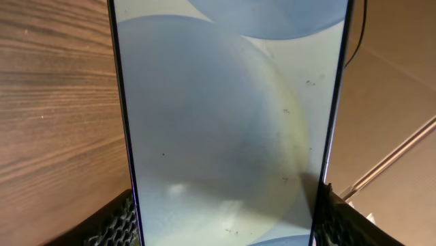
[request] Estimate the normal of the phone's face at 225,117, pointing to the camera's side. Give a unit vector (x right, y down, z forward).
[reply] x=0.03, y=0.31, z=-0.95
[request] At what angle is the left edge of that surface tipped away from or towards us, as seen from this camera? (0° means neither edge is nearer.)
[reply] 3 deg towards.
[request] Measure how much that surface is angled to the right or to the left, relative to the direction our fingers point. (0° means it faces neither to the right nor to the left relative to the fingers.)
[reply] 2 deg right.
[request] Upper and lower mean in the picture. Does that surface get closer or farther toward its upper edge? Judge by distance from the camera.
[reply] Closer.
